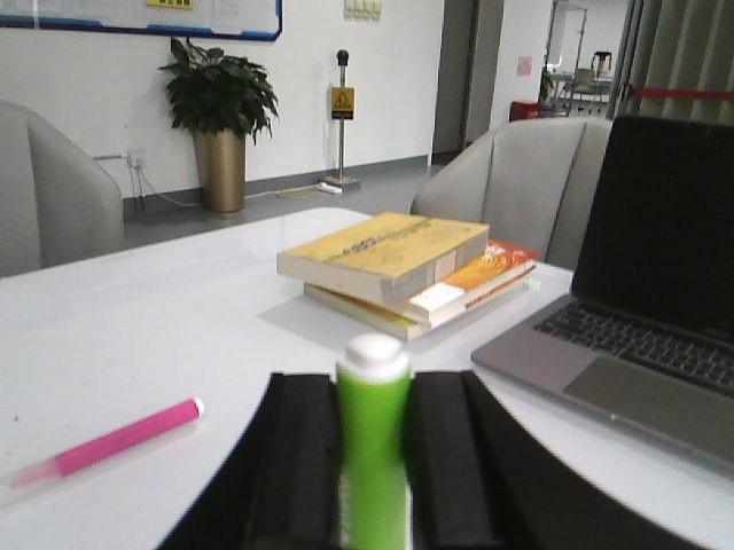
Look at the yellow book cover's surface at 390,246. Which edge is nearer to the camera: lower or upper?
lower

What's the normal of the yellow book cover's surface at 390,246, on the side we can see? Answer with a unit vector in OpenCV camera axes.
(-0.04, -0.94, -0.34)

